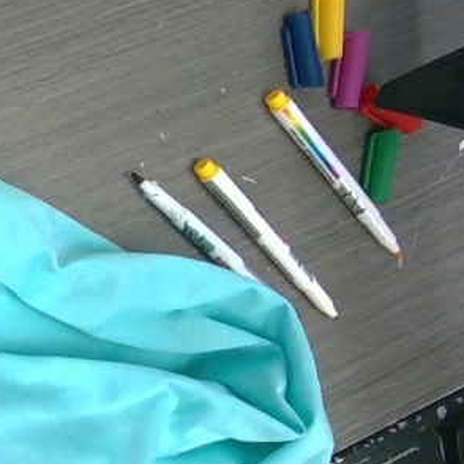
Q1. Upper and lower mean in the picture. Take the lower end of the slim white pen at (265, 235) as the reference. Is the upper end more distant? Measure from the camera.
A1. No.

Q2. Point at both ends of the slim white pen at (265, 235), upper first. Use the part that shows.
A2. (200, 161) and (335, 316)

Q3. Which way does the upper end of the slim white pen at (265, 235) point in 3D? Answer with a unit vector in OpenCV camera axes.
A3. x=-0.51, y=-0.65, z=-0.56

